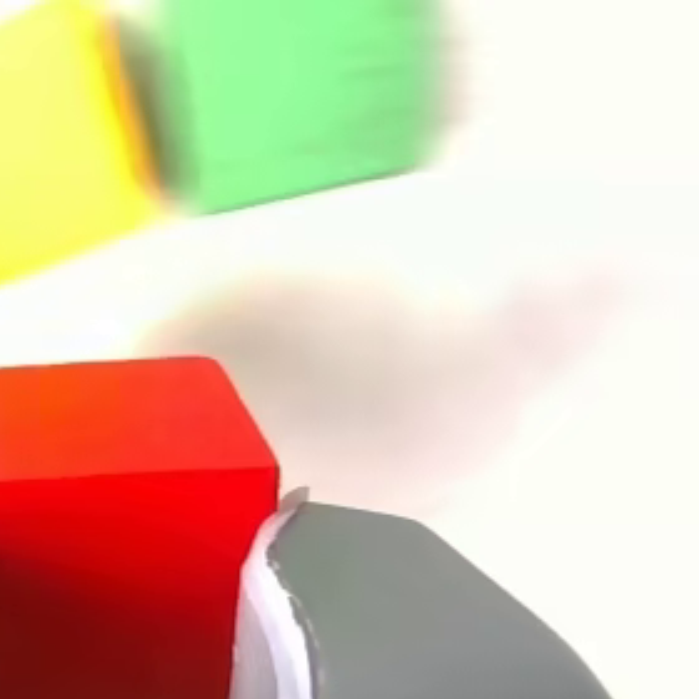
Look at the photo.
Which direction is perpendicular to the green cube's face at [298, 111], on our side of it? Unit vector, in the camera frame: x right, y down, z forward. [0.24, 0.27, -0.93]
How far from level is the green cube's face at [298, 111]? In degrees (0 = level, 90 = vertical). 2 degrees
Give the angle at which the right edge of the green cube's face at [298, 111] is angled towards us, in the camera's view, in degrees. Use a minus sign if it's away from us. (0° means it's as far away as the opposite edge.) -11
